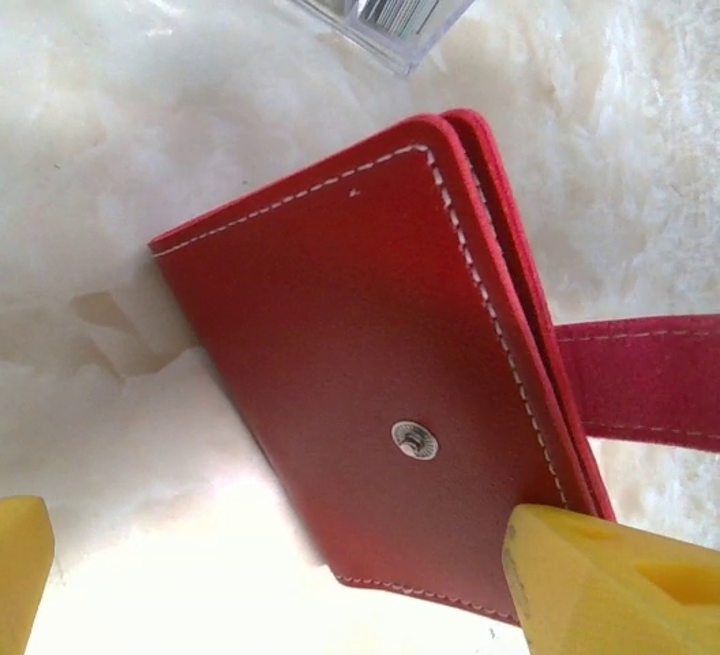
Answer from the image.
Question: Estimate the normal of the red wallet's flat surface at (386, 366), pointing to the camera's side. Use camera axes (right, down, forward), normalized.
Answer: [-0.48, 0.52, -0.71]

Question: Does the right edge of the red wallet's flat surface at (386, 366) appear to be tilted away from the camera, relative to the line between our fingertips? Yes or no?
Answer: no

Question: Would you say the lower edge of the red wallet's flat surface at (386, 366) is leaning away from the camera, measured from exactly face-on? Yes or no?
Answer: yes

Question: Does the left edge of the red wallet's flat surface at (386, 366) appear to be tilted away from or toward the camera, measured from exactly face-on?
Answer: away from the camera

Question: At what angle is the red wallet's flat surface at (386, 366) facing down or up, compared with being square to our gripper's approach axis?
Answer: down by 14°

